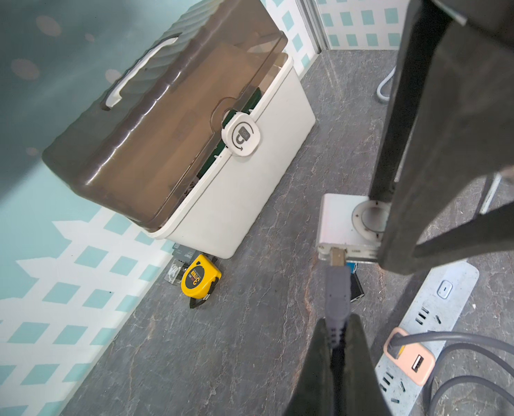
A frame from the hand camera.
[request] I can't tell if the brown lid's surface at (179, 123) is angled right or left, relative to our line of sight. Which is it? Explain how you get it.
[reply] Normal (right, down, forward): x=0.53, y=0.23, z=-0.82
Result: right
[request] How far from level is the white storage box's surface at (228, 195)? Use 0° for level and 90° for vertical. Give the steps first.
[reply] Normal (right, down, forward): x=0.68, y=0.36, z=-0.64
Up: x=-0.56, y=-0.46, z=-0.69
Result: 84°
